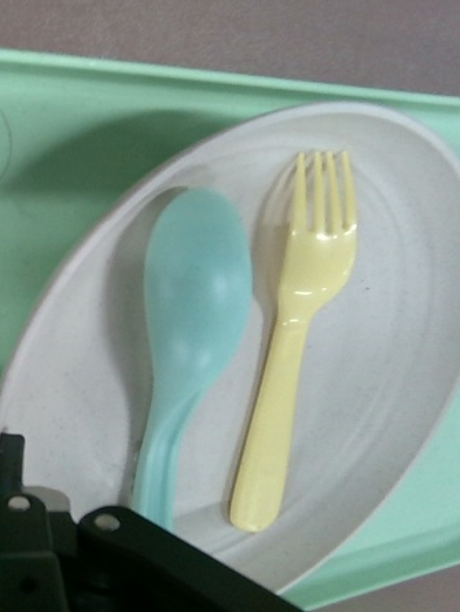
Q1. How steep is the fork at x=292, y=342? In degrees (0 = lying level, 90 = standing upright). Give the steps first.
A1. Ends: upper x=338, y=152; lower x=244, y=530
Axis, lower to upper (right, down, forward): [0.16, -0.90, -0.41]
Up: [0.62, 0.34, -0.71]
Result: 5 degrees

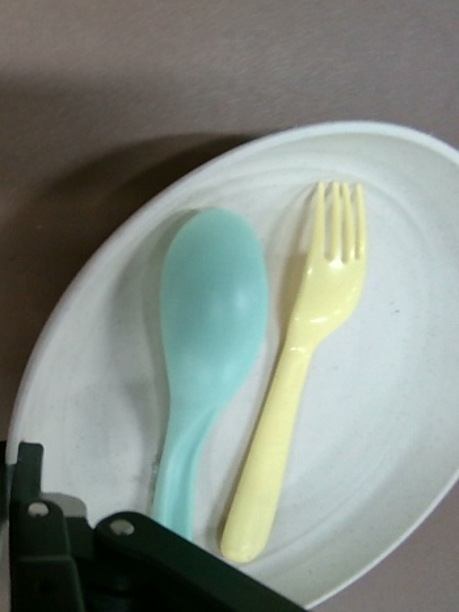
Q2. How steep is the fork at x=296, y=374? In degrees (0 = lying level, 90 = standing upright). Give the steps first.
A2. Ends: lower x=231, y=559; upper x=361, y=185
Axis, upper to lower (right, down, forward): [-0.24, 0.92, 0.29]
Up: [0.55, 0.32, -0.77]
Result: 4 degrees

